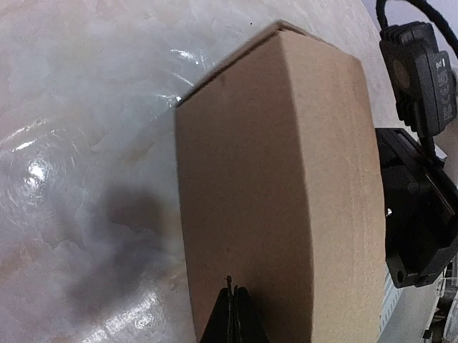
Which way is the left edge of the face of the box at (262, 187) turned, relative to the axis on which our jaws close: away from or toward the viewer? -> away from the viewer
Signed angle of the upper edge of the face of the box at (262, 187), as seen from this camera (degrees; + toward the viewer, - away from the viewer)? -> 5
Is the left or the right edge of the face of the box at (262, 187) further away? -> the left edge
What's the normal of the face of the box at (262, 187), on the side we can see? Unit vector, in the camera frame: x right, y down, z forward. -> x=-0.81, y=0.02, z=-0.59
